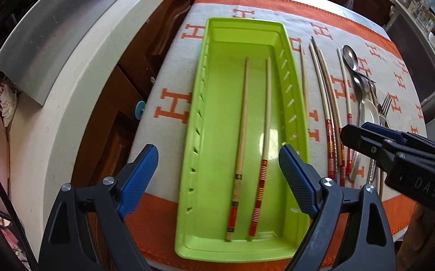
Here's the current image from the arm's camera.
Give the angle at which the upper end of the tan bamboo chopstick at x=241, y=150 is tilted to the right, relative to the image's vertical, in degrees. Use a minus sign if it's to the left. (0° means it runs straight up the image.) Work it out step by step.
Ends: upper x=247, y=57; lower x=229, y=240
Result: 6
